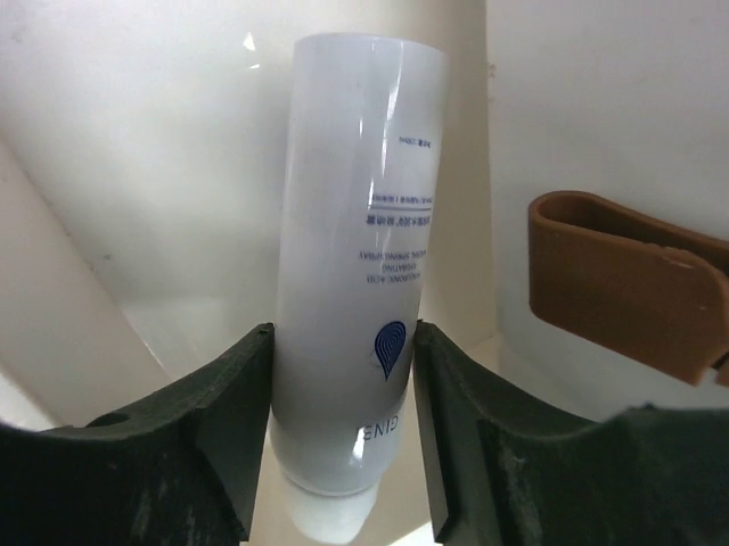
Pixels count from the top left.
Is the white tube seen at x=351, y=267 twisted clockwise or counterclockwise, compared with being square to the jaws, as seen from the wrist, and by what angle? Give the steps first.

Ends: upper x=372, y=36; lower x=331, y=495
Axis, lower to upper (right, down, forward): [0.09, -0.94, -0.32]
Fingers: [0.00, -0.76, 0.65]
Result: 8 deg clockwise

